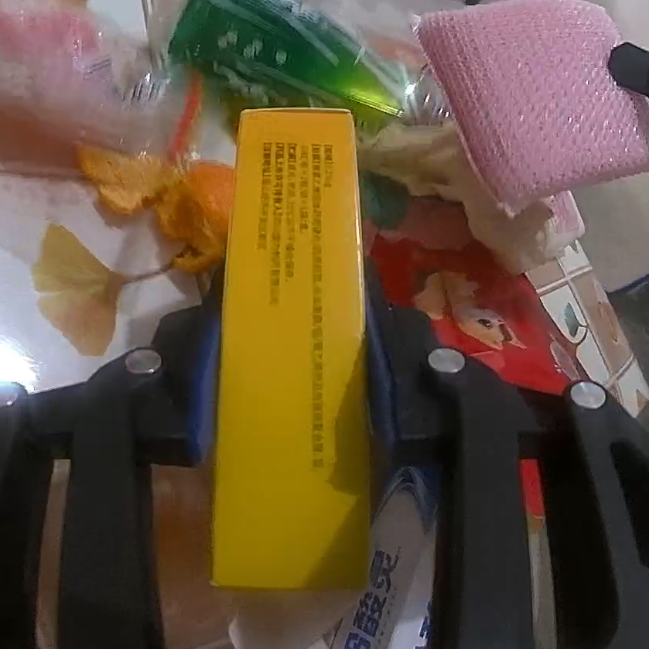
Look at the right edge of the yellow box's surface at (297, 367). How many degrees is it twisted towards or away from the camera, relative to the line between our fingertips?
towards the camera by 2 deg
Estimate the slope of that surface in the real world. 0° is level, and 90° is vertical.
34 deg
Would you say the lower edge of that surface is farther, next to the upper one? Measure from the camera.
no
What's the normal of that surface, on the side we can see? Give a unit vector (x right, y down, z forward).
x=0.03, y=-0.26, z=-0.97
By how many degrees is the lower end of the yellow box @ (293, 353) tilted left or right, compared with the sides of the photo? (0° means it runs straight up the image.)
0 deg
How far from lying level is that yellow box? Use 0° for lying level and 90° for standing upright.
9 deg
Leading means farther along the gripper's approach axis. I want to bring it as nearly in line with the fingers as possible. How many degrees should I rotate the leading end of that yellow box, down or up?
turn it down by 40 deg
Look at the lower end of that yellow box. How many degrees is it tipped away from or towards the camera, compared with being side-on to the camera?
towards the camera by 15 deg
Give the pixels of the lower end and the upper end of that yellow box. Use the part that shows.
(292, 592) and (294, 107)
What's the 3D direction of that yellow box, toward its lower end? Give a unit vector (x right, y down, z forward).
x=0.02, y=0.97, z=-0.26
